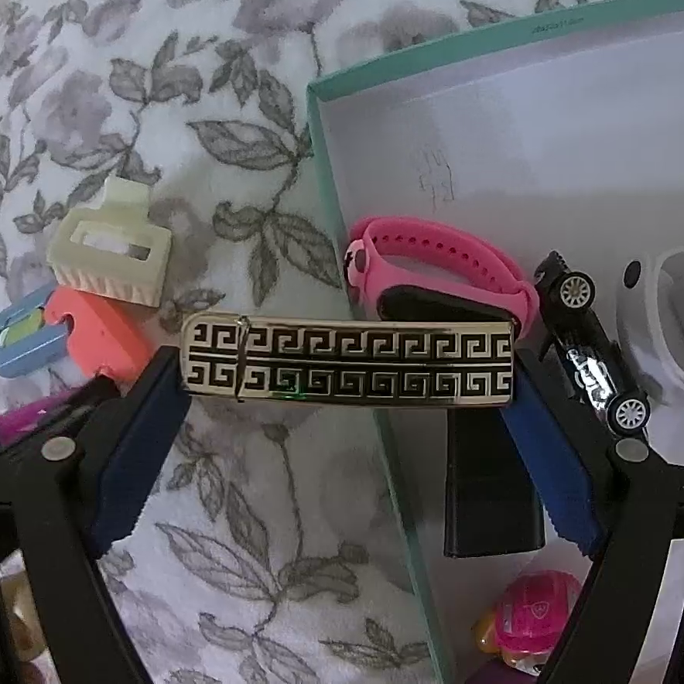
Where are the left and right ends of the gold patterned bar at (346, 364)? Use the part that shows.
(179, 350) and (515, 366)
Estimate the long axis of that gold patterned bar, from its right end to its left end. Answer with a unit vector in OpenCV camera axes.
[-1.00, -0.05, 0.05]
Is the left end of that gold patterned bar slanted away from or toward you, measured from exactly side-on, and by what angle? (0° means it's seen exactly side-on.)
2° away
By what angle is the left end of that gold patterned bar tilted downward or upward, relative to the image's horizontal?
3° up
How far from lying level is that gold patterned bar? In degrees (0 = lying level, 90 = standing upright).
11°
